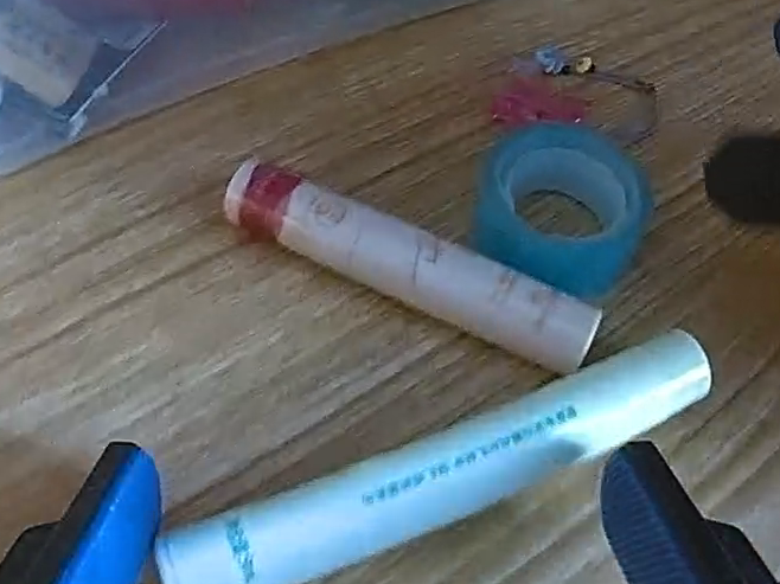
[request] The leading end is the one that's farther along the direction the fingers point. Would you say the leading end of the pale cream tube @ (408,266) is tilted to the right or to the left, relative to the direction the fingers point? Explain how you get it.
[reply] Ends: left (229,183); right (587,350)
Axis, right to left (right, down, forward): [-0.88, -0.42, 0.23]
Fingers: [-0.02, -0.30, 0.96]
Result: Left
